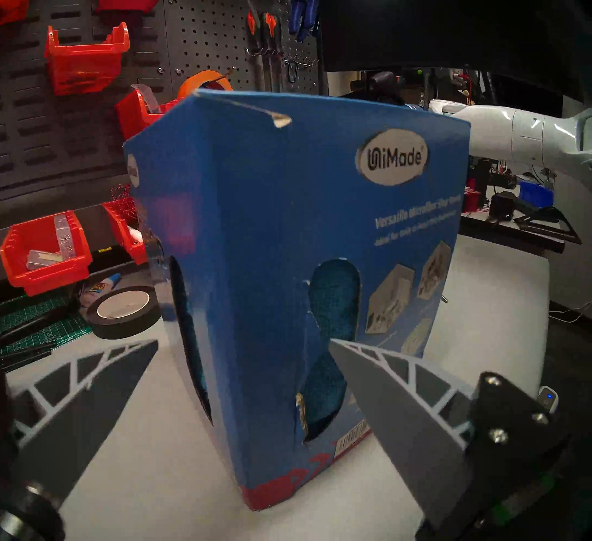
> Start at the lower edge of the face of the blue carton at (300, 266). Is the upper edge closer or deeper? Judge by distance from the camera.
Closer.
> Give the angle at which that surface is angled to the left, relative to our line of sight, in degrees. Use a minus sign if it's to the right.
-43
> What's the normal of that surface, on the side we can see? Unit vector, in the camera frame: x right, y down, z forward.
(0.64, 0.31, -0.71)
